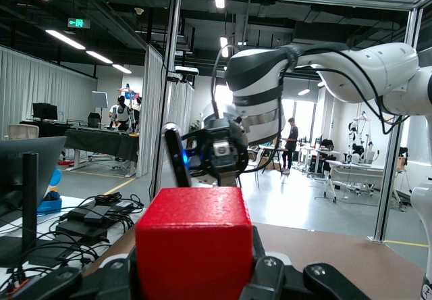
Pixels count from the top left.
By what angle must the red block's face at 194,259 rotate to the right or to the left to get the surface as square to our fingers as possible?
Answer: 0 degrees
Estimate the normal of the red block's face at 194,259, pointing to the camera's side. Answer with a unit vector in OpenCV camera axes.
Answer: [-0.02, 0.07, -1.00]
